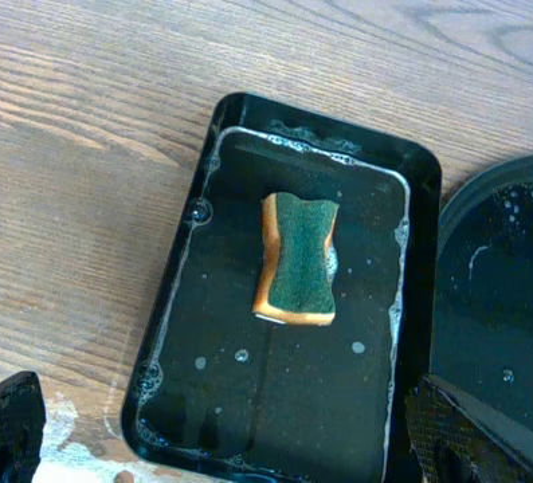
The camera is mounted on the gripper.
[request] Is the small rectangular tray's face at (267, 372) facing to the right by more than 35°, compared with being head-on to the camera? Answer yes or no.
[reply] no
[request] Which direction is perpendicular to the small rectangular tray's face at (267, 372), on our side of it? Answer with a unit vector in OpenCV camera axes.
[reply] x=0.22, y=-0.34, z=-0.91
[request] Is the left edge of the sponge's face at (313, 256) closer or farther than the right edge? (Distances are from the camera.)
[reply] closer
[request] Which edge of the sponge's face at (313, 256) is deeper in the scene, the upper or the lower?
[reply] the upper edge
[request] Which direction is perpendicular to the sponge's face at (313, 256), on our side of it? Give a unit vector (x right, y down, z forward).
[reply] x=0.19, y=-0.35, z=-0.92
